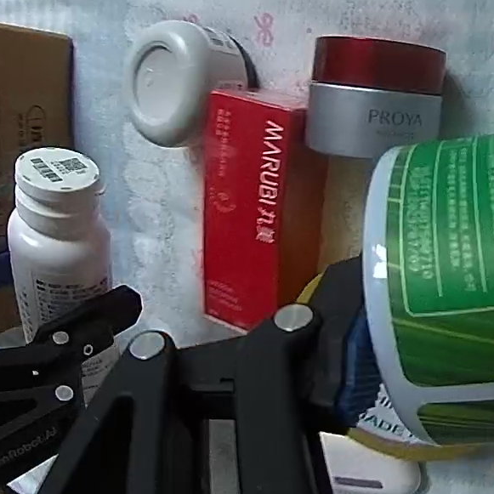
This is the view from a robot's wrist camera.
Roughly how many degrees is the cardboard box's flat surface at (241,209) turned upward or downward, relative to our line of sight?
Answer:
15 degrees down
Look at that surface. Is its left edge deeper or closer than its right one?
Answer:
Deeper
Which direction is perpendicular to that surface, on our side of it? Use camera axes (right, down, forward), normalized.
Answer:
[-0.54, 0.28, -0.79]
